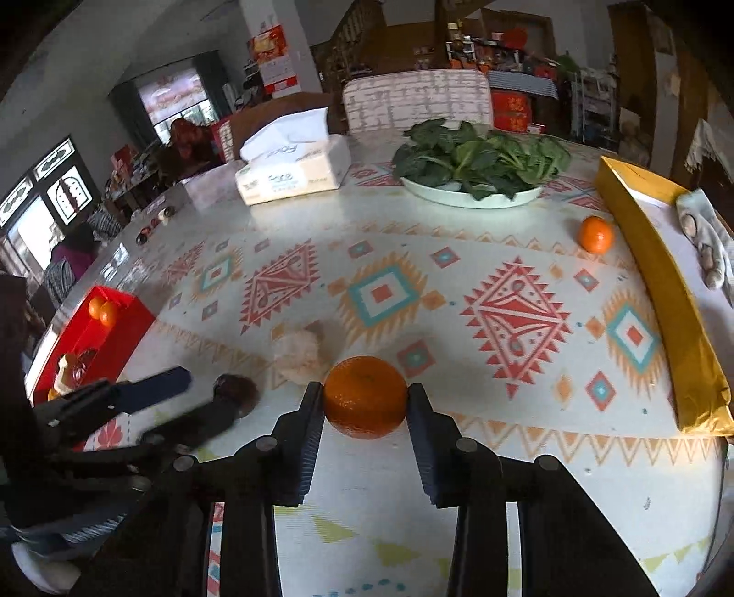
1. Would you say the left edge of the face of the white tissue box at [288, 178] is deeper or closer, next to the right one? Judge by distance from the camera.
deeper
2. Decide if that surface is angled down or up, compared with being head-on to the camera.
down
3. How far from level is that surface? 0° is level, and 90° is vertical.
88 degrees
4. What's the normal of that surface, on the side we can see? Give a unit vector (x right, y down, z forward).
(-0.17, 0.72, -0.67)
